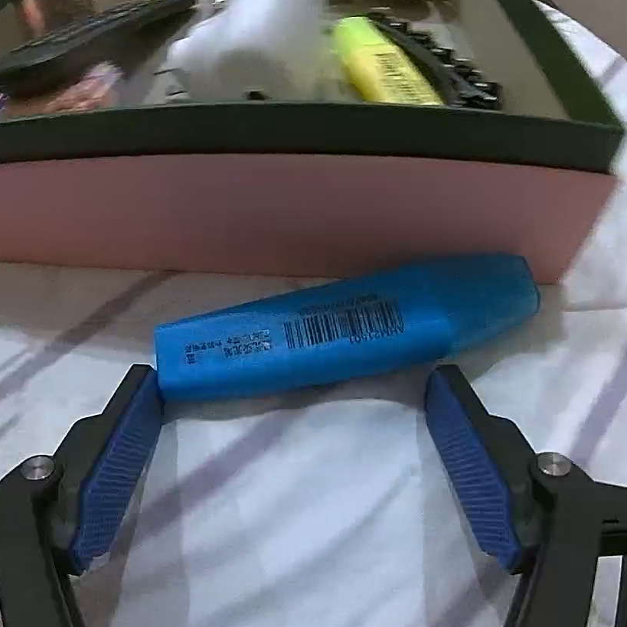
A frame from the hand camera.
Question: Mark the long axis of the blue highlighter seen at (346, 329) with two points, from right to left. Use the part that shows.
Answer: (534, 276) and (155, 371)

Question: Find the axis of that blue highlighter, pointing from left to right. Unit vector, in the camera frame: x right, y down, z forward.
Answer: (0.97, -0.23, 0.07)

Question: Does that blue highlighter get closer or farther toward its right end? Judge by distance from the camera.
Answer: farther

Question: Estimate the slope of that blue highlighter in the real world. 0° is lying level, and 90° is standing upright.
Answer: 2 deg

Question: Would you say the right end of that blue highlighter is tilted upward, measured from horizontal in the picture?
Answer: yes

